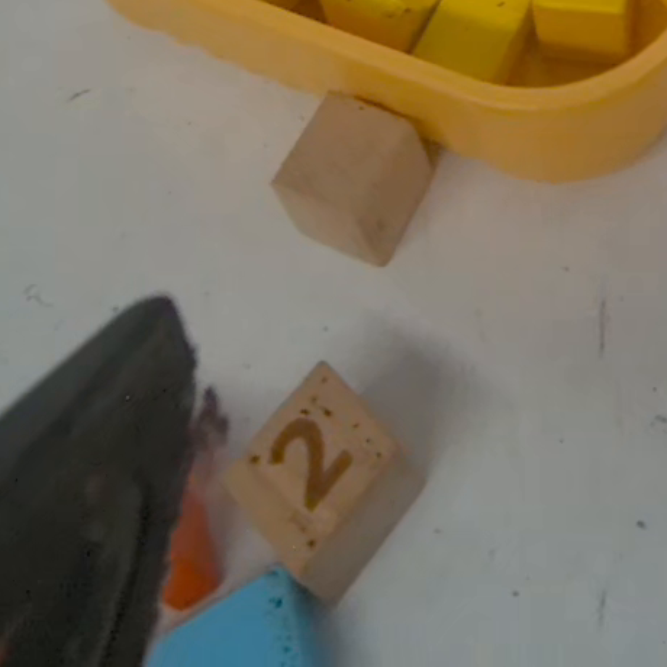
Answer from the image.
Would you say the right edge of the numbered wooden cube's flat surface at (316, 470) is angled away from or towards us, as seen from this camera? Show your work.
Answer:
Normal (right, down, forward): x=-0.28, y=-0.37, z=-0.89
Result: towards us
